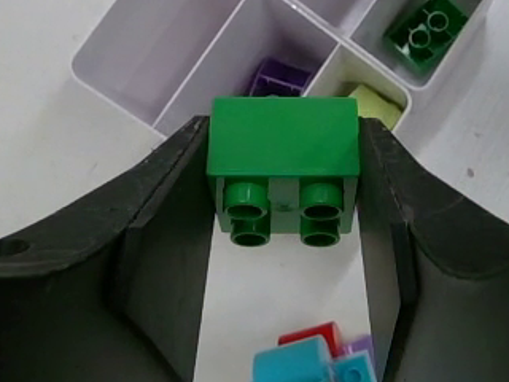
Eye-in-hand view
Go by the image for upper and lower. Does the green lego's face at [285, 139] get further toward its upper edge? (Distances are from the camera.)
yes
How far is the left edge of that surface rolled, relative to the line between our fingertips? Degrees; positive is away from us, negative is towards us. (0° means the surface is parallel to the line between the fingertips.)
0
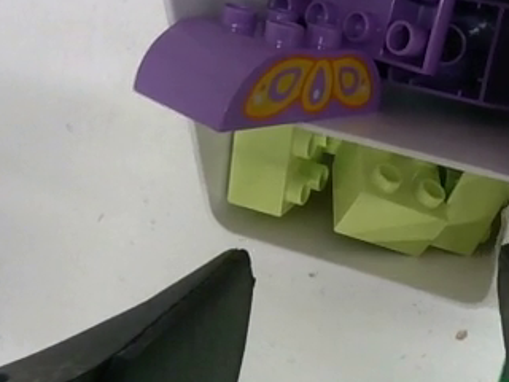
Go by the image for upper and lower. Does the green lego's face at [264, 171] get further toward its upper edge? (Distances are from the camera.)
no
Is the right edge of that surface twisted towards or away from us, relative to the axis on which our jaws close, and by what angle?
towards by 12°
